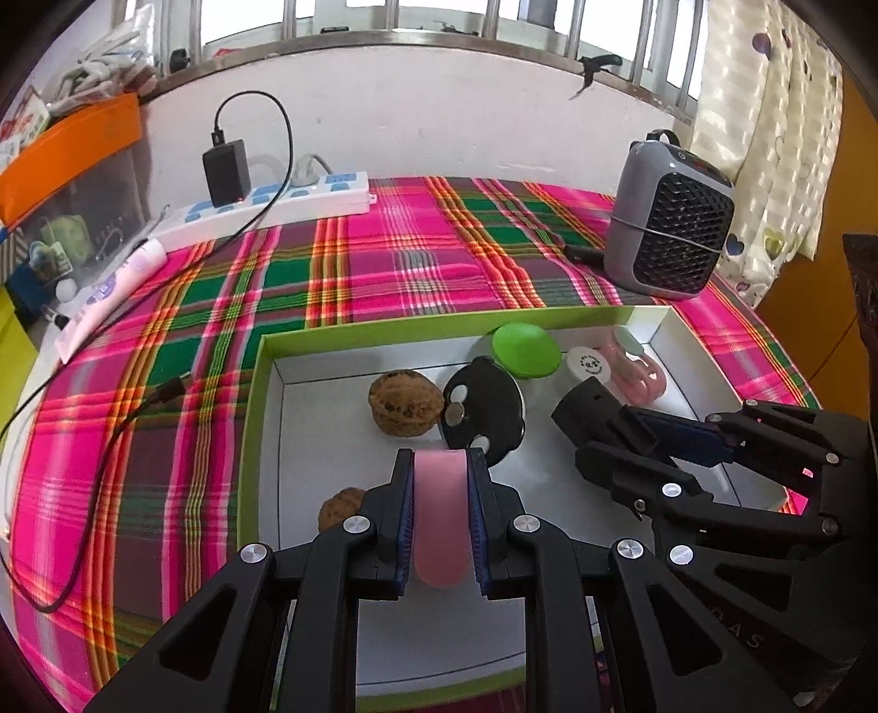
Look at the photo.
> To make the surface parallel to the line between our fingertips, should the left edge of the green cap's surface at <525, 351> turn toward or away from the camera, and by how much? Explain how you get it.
Normal (right, down, forward): (0.11, -0.63, -0.77)
Line between the fingertips: (1.00, 0.01, 0.01)
Result: turn it 5° away from the camera
